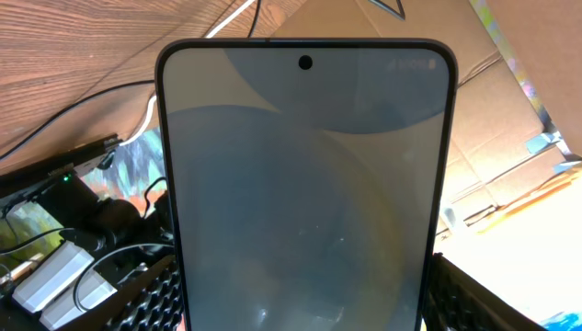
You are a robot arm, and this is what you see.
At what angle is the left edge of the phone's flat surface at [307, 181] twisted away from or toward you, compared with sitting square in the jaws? 1° away.
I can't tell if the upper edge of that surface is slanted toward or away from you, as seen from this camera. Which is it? Toward.
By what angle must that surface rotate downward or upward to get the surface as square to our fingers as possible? Turn it 11° down.
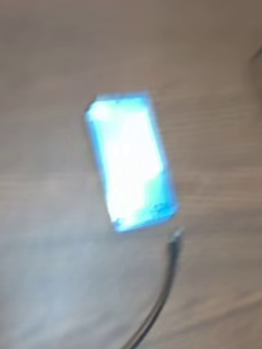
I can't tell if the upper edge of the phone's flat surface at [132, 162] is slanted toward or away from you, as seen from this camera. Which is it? Away.
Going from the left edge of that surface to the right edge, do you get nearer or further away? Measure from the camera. Further away.
